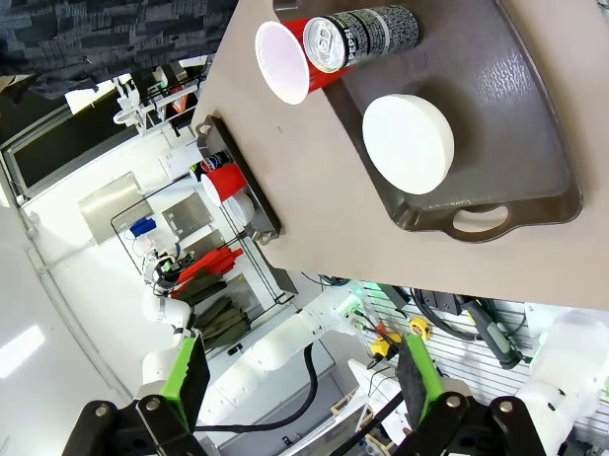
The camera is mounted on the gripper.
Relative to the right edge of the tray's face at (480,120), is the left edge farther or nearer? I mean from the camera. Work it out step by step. Normal (right, down, forward): (-0.77, 0.52, -0.38)
Result: farther
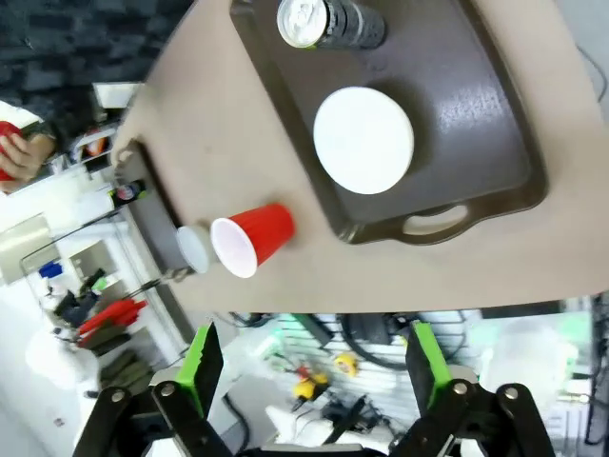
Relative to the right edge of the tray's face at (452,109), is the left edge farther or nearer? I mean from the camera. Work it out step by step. Normal (right, down, forward): (-0.62, 0.42, -0.66)
Result: farther
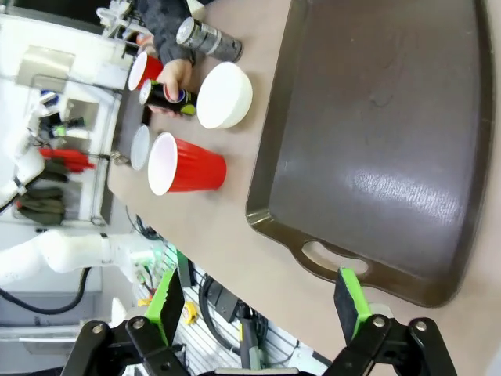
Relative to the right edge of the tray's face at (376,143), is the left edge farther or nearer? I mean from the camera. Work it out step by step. Normal (right, down, forward): (-0.72, -0.09, -0.69)
Result: farther
